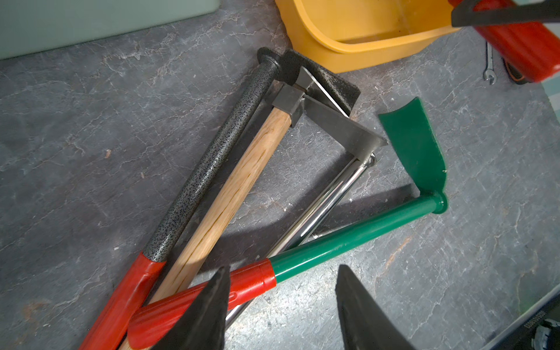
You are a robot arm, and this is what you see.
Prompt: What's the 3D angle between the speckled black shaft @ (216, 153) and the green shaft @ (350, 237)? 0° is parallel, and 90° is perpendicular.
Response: 45°.

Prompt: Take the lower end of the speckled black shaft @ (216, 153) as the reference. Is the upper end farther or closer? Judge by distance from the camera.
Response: Farther.

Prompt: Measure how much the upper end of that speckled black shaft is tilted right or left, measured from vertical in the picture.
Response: 32° right.

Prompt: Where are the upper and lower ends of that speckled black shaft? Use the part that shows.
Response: (274, 59) and (150, 260)

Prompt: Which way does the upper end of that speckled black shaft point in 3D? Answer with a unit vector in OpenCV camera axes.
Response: x=0.48, y=-0.85, z=0.20

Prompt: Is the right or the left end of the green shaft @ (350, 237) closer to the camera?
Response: Left.

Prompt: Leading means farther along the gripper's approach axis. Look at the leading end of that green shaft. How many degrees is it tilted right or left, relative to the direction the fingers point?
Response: 67° right.

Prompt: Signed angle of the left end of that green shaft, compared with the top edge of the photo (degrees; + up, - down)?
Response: -24

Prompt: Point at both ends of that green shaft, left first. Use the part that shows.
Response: (273, 271) and (440, 196)

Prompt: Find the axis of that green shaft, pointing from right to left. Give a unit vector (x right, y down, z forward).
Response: x=-0.92, y=0.24, z=-0.32

